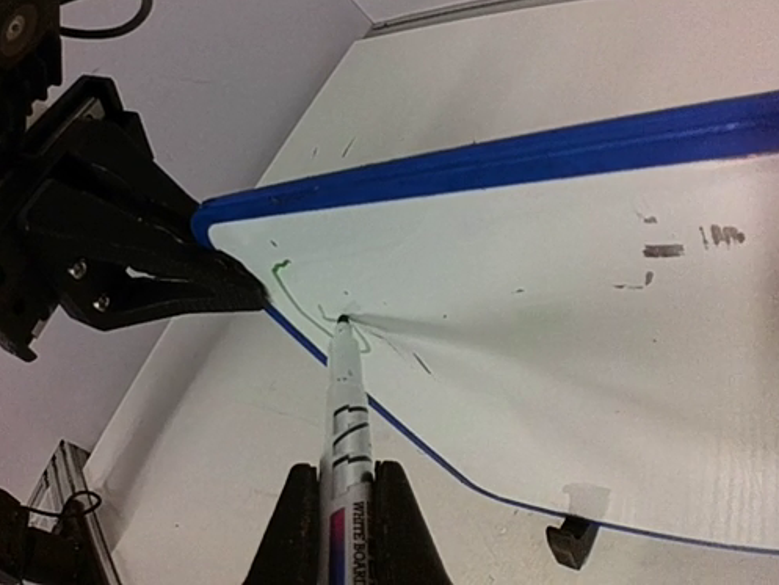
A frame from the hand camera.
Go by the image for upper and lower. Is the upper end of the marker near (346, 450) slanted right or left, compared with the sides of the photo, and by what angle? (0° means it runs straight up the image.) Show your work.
Ends: upper (345, 316); lower (348, 584)
Result: 0 degrees.

